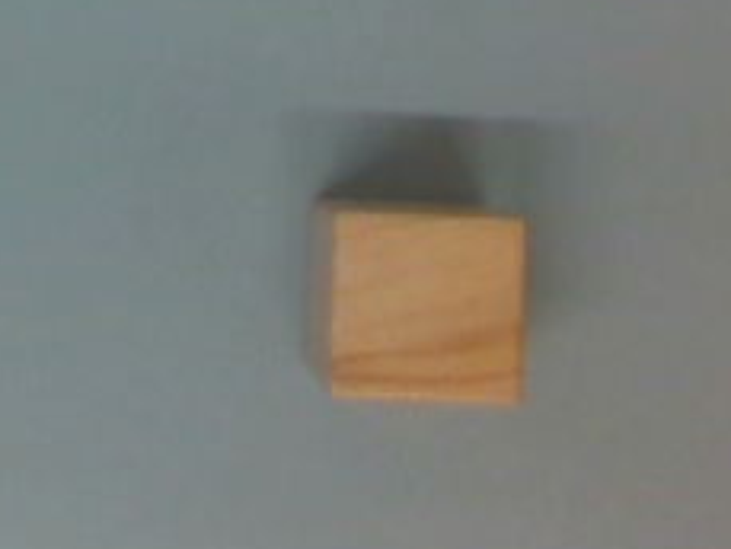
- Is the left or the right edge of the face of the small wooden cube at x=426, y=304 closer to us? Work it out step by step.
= Normal (right, down, forward): x=0.14, y=0.12, z=-0.98
Result: left
